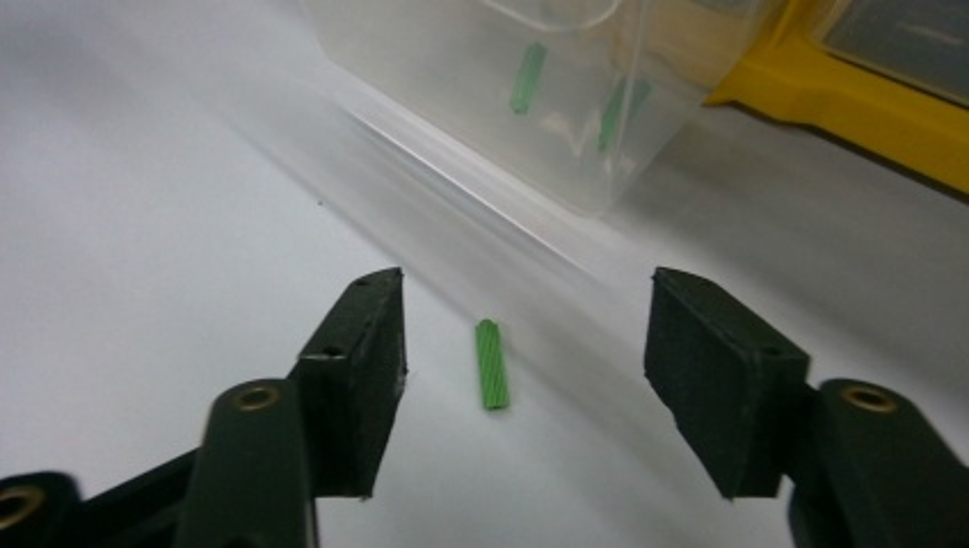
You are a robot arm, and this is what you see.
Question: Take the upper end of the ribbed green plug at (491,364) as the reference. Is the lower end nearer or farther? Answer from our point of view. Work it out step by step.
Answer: Ends: lower (497,410); upper (485,320)
Axis, upper to lower (right, down, forward): x=0.12, y=0.88, z=-0.46
Result: Nearer.

